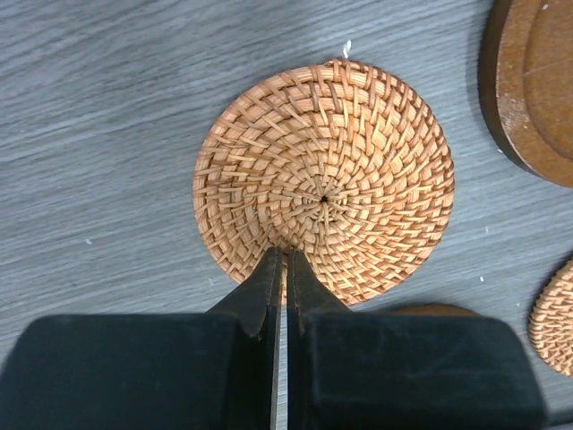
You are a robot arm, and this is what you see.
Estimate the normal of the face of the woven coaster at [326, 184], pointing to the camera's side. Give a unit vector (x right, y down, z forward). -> (0.02, 0.35, -0.94)
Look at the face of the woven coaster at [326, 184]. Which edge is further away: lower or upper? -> lower
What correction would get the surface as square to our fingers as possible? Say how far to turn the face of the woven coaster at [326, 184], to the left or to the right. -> turn it left by 2°
